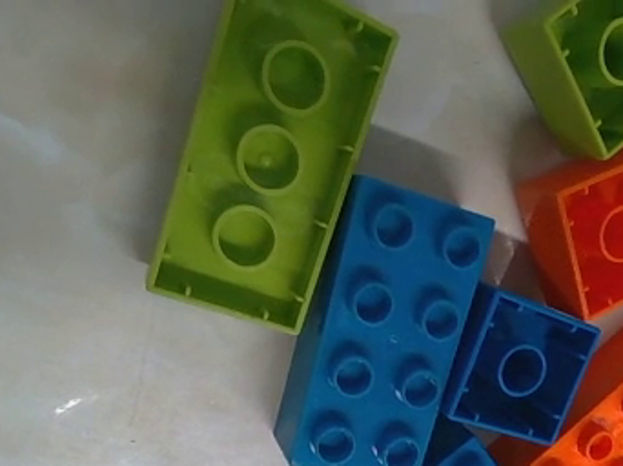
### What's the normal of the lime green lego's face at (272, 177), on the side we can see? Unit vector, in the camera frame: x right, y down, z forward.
(0.23, 0.12, -0.97)

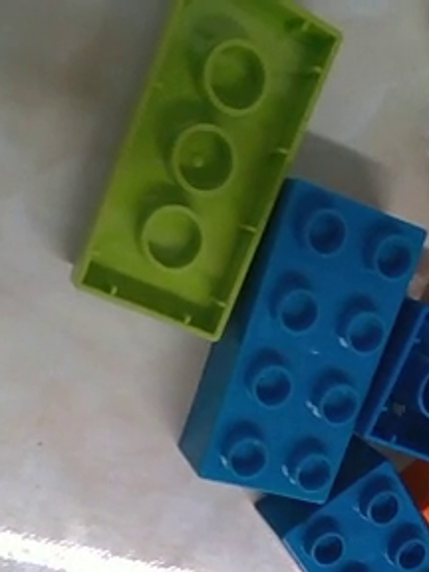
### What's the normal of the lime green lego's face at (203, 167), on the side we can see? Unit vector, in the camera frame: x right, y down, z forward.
(0.25, 0.15, -0.96)

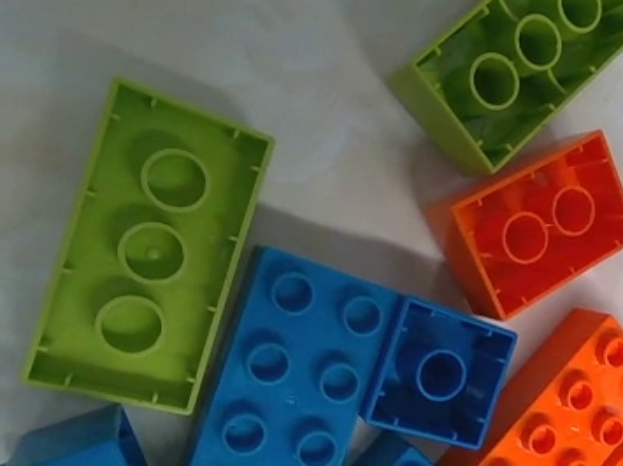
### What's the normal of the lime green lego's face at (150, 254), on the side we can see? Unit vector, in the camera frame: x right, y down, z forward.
(0.18, 0.00, -0.98)

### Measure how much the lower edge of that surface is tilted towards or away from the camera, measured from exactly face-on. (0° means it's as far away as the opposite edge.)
2° away from the camera

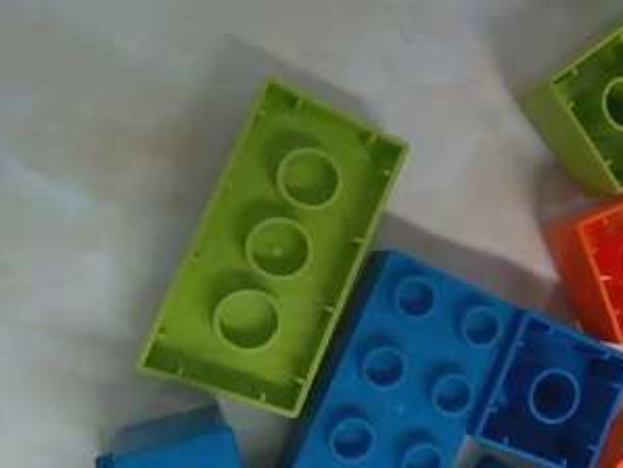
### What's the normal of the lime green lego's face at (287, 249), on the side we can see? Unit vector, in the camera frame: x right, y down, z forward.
(0.13, -0.05, -0.99)

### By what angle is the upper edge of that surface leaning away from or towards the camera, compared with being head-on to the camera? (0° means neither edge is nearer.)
2° away from the camera

